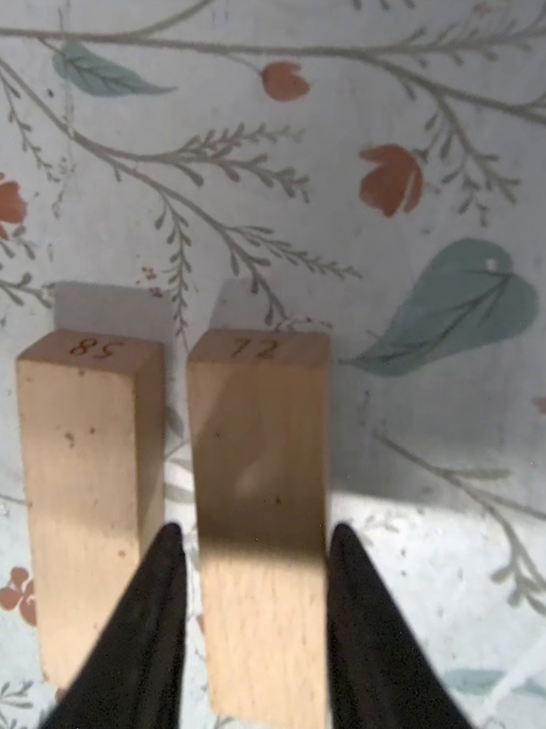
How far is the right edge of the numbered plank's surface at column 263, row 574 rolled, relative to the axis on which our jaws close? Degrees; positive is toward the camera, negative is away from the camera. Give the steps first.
Normal (right, down, forward): (-0.16, 0.40, -0.90)
Line between the fingertips: (1.00, -0.01, 0.04)
Result: 11
